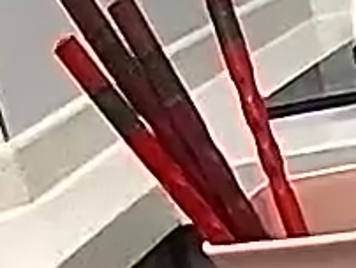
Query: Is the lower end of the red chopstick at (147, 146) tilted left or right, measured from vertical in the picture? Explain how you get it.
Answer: Ends: lower (235, 254); upper (60, 39)
Result: Right
